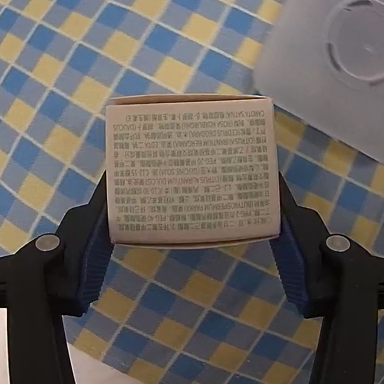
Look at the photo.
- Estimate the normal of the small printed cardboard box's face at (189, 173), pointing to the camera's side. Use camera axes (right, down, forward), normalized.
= x=0.02, y=0.03, z=-1.00
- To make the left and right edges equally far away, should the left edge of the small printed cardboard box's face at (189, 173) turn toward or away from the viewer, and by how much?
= Turn it 1 deg away from the viewer
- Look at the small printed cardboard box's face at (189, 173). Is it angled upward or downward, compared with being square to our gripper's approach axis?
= Upward
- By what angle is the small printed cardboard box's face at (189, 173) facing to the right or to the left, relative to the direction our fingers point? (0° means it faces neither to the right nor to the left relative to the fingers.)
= 0 deg
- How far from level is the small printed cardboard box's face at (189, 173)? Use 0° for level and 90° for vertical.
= 2 deg
